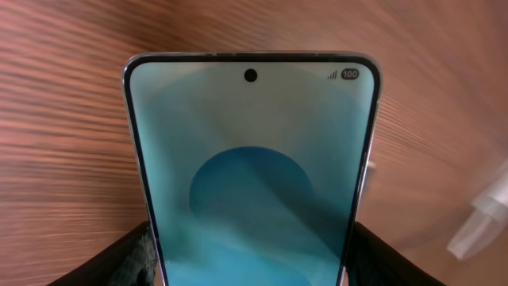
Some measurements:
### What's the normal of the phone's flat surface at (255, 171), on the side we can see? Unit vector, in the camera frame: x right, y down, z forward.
x=-0.01, y=0.38, z=-0.92

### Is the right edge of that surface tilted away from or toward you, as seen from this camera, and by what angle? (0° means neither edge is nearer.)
0 degrees

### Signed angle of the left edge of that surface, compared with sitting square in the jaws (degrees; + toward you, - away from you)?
0

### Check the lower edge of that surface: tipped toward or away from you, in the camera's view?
Away

